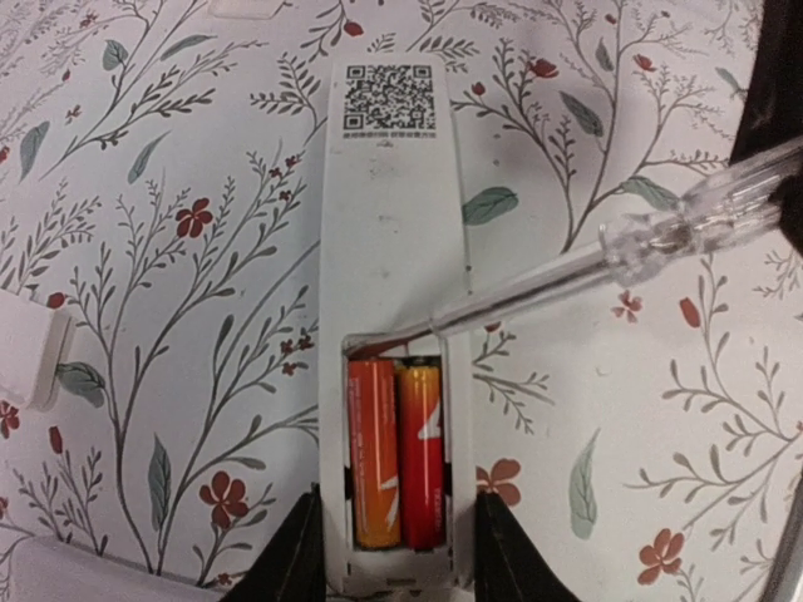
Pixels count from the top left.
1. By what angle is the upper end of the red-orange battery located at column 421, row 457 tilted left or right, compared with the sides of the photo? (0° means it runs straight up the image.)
0 degrees.
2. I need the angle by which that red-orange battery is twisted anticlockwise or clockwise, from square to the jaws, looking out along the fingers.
0 degrees.
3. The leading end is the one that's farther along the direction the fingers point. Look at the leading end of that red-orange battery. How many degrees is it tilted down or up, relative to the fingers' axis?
50 degrees up.
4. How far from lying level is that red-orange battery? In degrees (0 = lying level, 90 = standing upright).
2 degrees.
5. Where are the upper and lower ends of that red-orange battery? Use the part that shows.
column 420, row 366 and column 422, row 548
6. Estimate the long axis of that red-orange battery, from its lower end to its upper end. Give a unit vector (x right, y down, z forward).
(-0.01, -0.97, 0.23)
